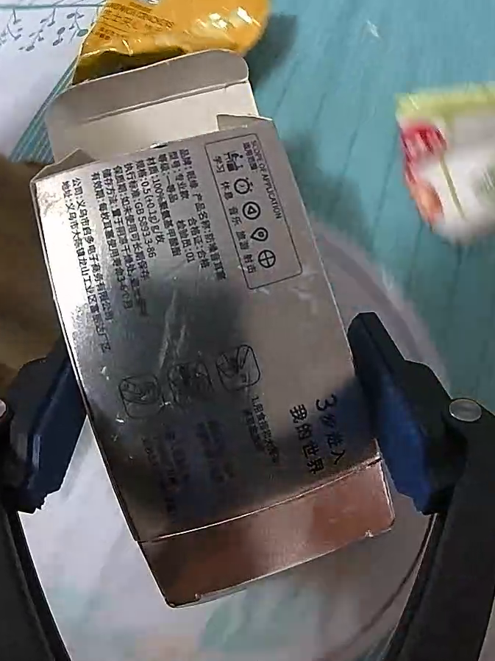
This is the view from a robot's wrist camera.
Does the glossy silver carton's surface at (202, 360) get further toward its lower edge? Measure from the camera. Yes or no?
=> Yes.
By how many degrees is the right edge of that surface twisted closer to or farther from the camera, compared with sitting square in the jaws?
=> Farther from the camera by 6°.
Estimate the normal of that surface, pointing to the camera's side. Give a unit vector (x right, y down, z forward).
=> x=0.15, y=0.07, z=-0.99
